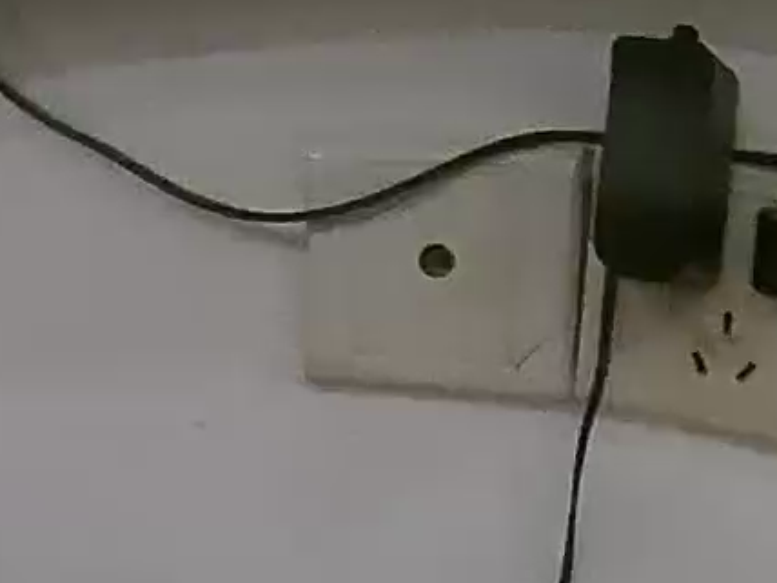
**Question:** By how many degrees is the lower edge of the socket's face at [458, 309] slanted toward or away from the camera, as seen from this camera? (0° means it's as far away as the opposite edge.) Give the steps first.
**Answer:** Normal (right, down, forward): (-0.33, 0.00, -0.94)
Result: 0 degrees.

